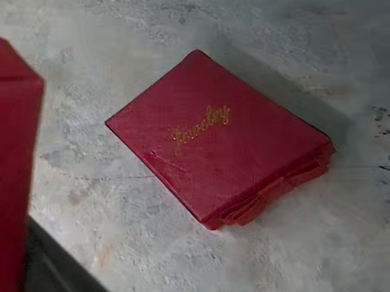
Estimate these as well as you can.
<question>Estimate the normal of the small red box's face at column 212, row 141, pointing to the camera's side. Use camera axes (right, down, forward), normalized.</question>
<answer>[-0.19, -0.32, -0.93]</answer>
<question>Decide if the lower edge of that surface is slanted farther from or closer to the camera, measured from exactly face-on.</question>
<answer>closer</answer>
